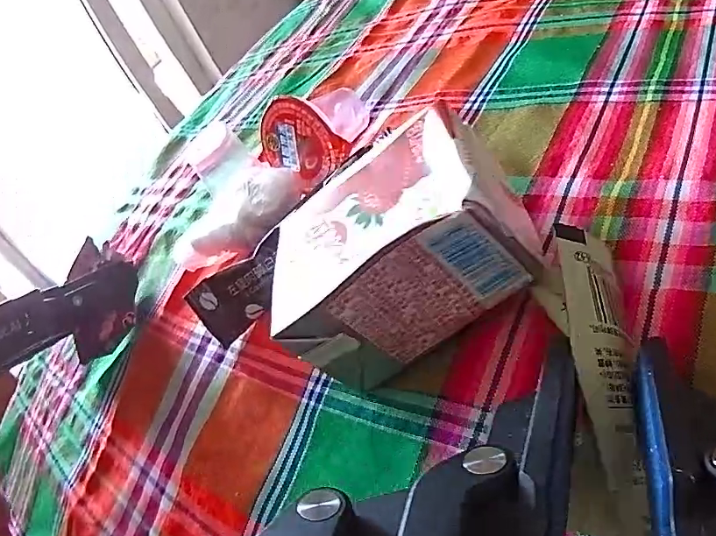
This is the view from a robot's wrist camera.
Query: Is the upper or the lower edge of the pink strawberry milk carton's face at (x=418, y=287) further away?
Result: Lower
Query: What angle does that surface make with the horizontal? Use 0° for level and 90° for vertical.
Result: 84 deg
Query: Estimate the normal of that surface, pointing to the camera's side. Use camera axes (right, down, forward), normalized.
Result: (0.02, 0.65, -0.76)
